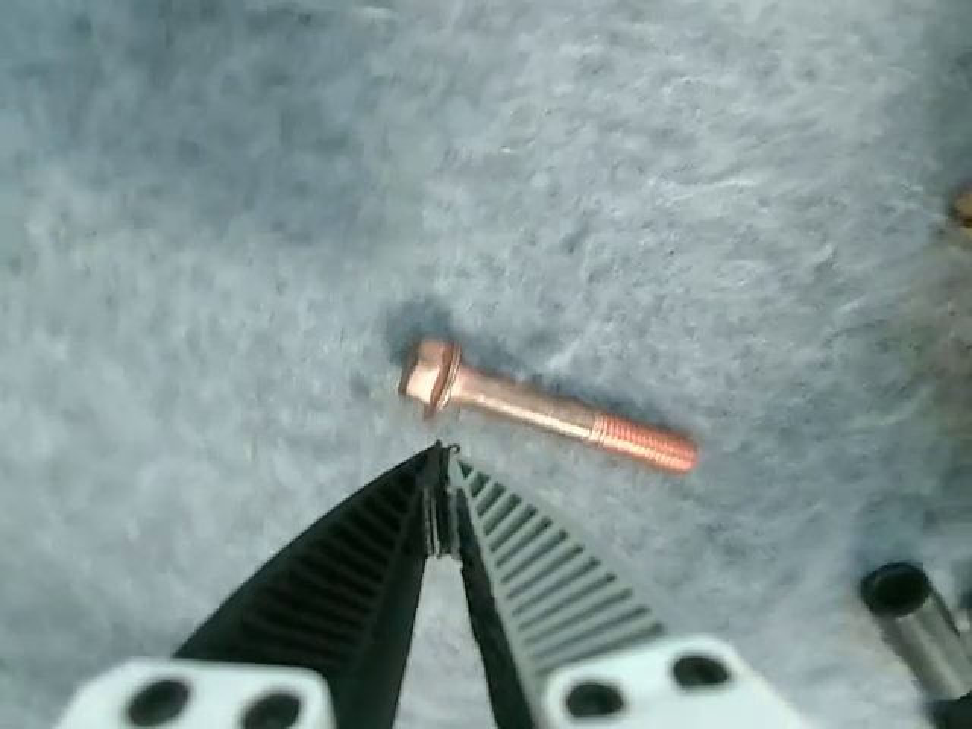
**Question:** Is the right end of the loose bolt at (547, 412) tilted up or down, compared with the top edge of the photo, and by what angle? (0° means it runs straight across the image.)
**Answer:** 18° down

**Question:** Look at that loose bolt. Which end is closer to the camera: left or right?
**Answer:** left

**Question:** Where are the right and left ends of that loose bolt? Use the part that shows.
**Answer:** (696, 461) and (405, 366)

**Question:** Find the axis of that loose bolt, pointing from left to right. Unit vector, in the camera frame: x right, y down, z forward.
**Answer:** [0.94, 0.31, 0.11]

